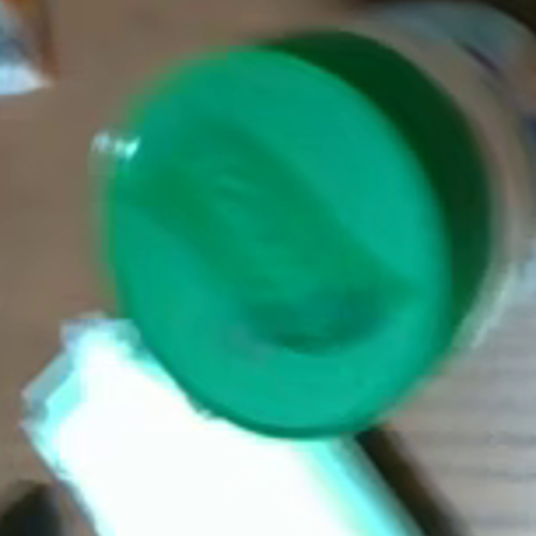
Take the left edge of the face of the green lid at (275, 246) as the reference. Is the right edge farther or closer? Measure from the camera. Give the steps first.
Normal (right, down, forward): x=-0.50, y=0.28, z=-0.82
Result: Closer.

